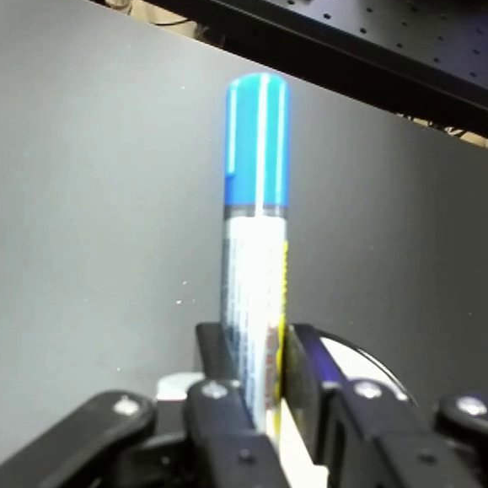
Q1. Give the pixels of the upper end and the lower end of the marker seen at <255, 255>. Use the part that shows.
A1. <258, 73> and <253, 430>

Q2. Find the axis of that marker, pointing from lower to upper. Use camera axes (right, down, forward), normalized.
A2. (0.01, -0.99, 0.16)

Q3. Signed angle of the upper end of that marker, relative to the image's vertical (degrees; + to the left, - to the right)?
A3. -1

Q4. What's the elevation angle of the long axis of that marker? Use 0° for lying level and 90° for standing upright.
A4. 25°

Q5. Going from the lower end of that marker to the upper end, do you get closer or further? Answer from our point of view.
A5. further

